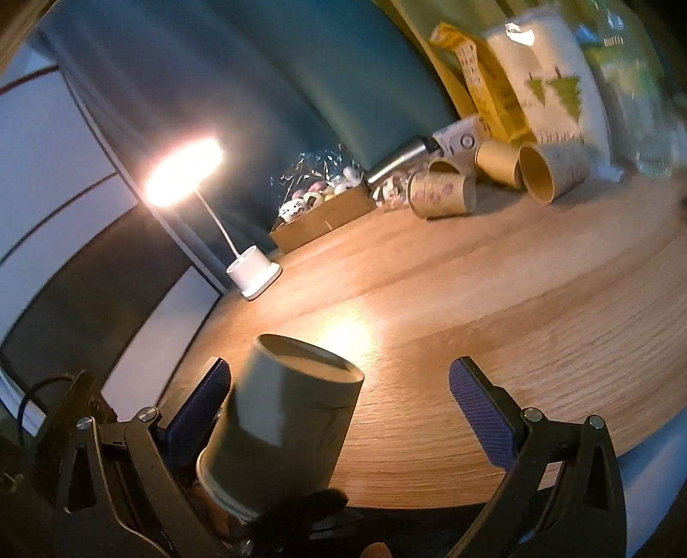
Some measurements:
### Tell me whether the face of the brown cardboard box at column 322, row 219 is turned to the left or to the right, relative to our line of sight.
Left.

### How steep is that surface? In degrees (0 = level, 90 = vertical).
89°.

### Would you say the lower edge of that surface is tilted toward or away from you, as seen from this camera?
Away.

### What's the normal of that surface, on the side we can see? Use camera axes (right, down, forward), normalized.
[-0.11, 0.62, -0.78]

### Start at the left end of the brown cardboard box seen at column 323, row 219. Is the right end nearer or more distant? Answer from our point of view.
Nearer.

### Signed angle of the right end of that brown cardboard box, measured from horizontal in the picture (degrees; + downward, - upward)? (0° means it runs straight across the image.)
-28

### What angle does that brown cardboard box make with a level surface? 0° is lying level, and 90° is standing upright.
1°.

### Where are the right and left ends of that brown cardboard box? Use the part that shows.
column 370, row 194 and column 276, row 246

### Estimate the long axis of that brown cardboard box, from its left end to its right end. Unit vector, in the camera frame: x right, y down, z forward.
[0.84, -0.35, -0.40]

